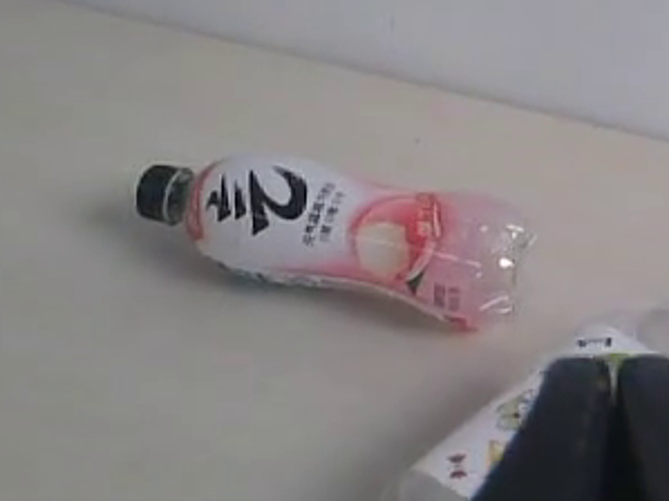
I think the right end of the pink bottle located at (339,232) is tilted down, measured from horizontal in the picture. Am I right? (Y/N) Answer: Y
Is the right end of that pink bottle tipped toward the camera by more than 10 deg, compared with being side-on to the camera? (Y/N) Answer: Y
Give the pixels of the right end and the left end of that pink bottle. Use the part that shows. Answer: (525,270) and (136,191)
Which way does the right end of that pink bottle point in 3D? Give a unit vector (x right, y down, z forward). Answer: x=0.91, y=0.21, z=-0.36
